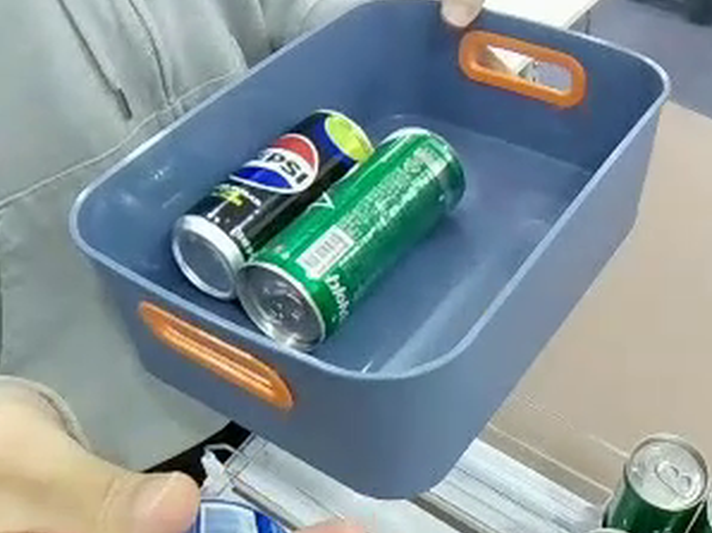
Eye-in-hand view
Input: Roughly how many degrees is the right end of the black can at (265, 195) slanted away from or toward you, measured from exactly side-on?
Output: 37° away
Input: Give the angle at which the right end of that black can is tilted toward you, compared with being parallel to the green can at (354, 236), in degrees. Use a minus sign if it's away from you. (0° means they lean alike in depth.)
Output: -2
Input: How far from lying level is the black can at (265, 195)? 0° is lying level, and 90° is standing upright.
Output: 4°
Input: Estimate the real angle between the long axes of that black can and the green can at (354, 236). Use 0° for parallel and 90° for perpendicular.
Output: 2°
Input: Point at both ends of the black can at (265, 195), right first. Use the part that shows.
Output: (353, 121) and (179, 270)
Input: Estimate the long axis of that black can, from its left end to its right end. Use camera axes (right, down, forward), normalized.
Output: x=0.56, y=-0.57, z=0.61
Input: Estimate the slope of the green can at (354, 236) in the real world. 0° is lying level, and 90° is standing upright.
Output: 2°
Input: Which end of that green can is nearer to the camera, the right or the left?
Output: Left
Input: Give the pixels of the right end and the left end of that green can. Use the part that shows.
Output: (448, 145) and (261, 328)
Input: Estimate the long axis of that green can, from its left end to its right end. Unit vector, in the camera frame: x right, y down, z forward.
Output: x=0.58, y=-0.59, z=0.57
